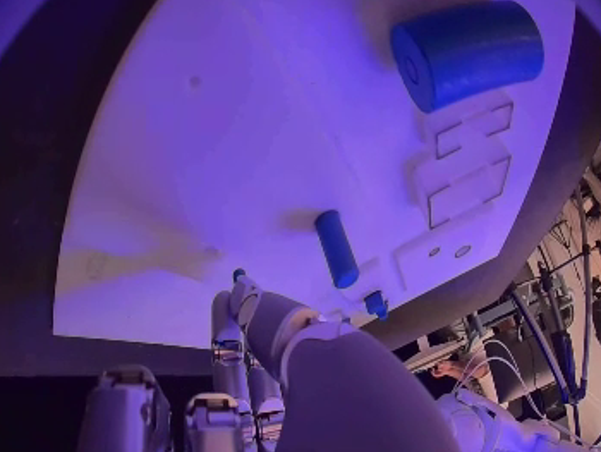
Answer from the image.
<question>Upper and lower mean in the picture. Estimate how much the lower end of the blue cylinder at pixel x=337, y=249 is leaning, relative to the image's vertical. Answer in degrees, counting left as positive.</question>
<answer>-20</answer>
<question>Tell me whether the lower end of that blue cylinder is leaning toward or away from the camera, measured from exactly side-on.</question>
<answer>Toward</answer>
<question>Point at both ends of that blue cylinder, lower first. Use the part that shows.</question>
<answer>x=350, y=285 and x=323, y=212</answer>
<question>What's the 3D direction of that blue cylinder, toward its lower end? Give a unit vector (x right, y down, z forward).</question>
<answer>[0.27, 0.70, -0.66]</answer>
